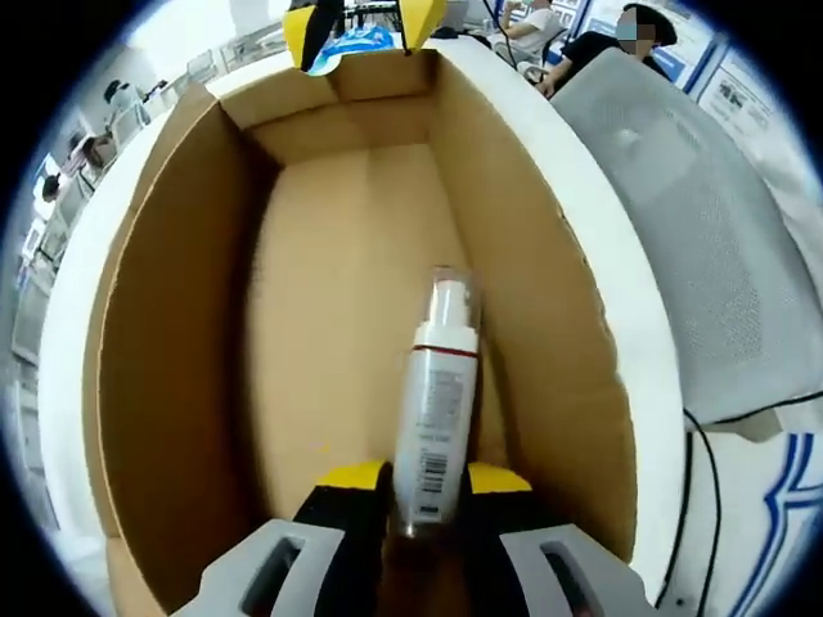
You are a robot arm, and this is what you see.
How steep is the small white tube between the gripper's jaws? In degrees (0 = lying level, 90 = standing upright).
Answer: 4°
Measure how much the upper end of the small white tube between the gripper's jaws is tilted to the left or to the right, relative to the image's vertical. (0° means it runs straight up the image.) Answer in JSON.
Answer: {"direction": "right", "degrees": 8}
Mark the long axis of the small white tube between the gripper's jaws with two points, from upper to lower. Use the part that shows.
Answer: 456,269 and 416,538
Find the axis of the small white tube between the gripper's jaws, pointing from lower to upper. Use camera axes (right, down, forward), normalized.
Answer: (0.17, -0.89, 0.42)
